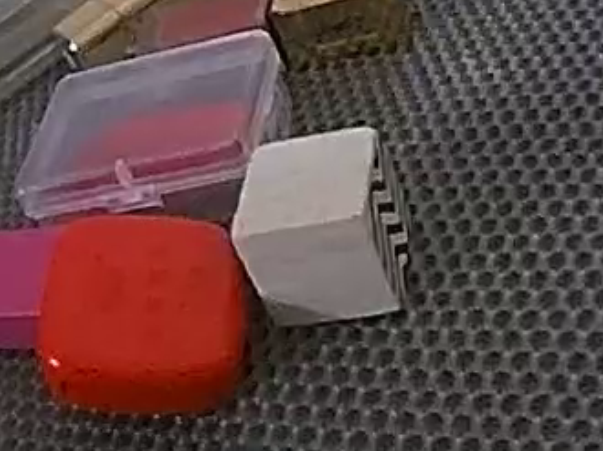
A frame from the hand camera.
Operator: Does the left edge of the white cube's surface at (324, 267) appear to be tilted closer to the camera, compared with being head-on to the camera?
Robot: No.
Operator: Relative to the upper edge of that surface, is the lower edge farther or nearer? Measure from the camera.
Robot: Farther.
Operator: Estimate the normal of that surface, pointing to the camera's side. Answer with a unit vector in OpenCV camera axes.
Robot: [-0.16, 0.64, -0.75]
